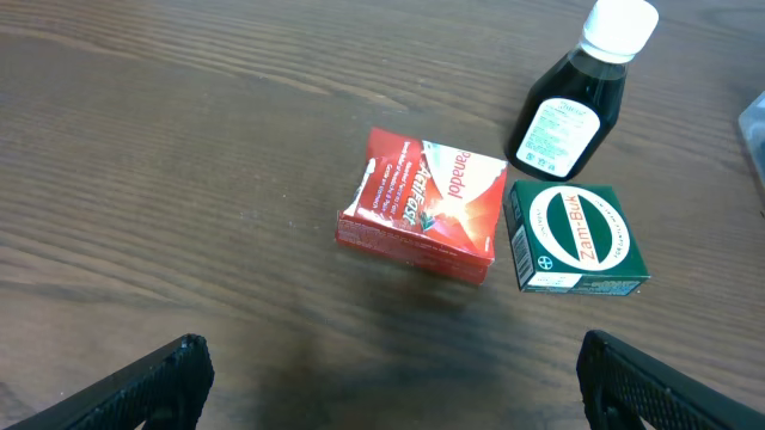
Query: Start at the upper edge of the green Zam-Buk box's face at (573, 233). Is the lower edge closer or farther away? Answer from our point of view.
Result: Closer
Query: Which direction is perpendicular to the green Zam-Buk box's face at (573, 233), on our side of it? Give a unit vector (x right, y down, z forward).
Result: [0.03, -0.54, -0.84]
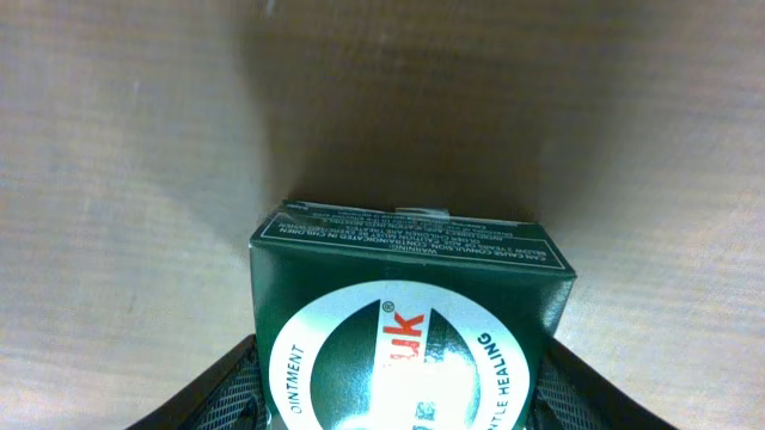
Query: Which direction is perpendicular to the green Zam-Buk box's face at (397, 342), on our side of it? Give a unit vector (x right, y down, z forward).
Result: [-0.07, 0.34, -0.94]
